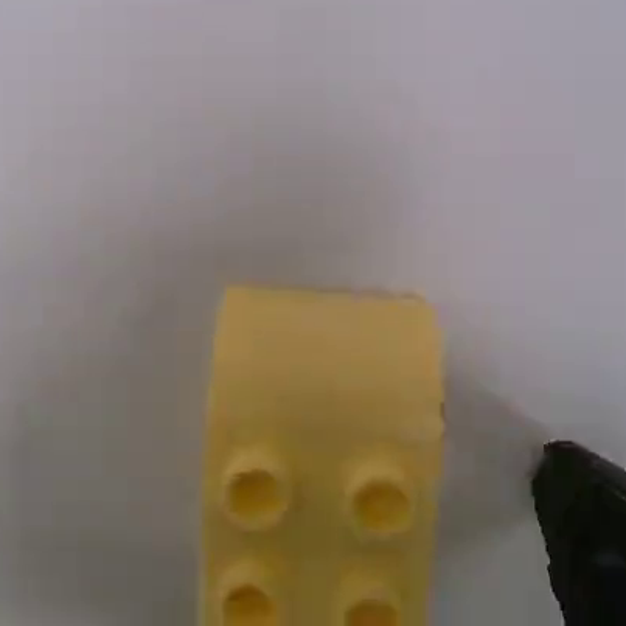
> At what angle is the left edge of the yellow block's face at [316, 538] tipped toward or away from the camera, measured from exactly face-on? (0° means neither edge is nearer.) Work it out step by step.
Normal (right, down, forward): (0.06, 0.15, -0.99)
Result: 3 degrees toward
